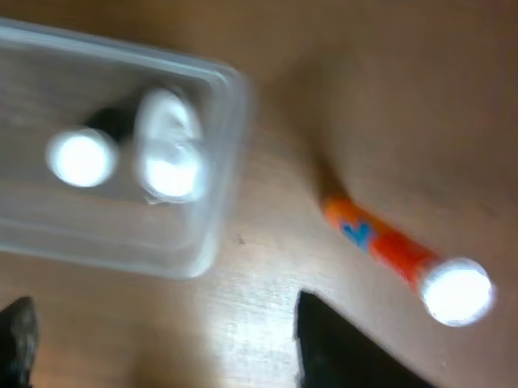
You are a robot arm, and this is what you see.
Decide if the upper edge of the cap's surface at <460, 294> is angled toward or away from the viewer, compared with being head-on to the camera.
toward the viewer
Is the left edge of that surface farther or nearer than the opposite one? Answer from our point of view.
nearer
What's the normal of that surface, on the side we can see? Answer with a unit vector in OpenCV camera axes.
[0.23, 0.30, -0.93]
